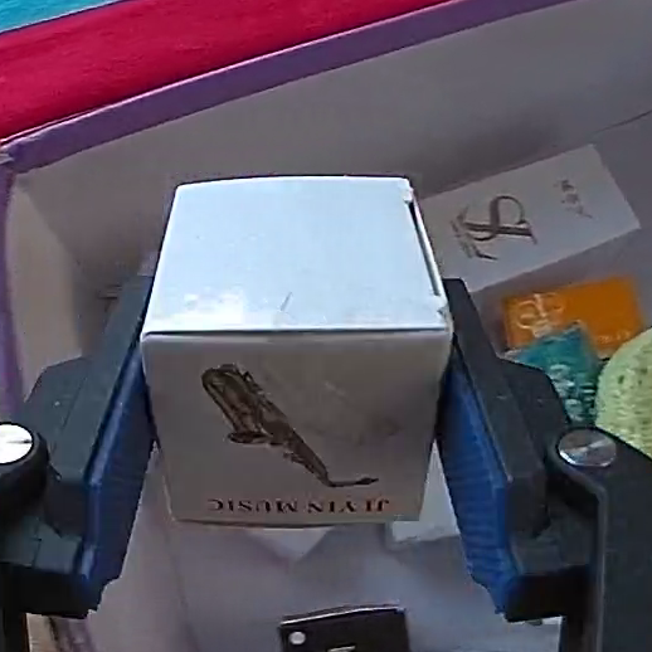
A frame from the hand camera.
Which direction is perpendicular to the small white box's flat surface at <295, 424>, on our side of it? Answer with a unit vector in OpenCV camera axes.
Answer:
(0.03, 0.61, -0.79)
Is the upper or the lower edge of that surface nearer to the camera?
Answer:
upper
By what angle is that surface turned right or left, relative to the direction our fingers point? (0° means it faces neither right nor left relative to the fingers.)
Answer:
0 deg
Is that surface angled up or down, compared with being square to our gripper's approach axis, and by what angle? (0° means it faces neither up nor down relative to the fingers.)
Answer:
down by 6 deg
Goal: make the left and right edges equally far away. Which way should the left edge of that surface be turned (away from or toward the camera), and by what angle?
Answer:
0 deg
